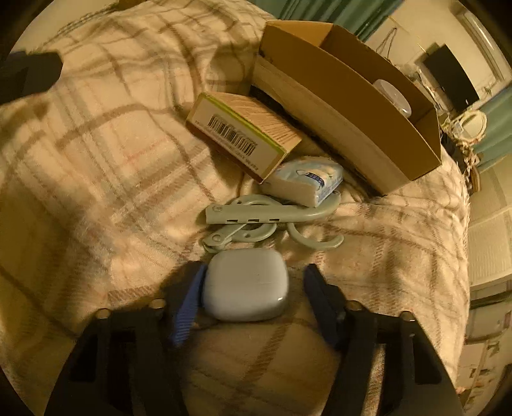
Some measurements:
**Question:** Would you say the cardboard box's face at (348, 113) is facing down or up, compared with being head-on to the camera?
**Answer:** down

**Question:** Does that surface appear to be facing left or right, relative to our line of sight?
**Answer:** left

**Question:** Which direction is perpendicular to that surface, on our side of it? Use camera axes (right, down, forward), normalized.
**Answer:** [-0.59, 0.69, -0.42]

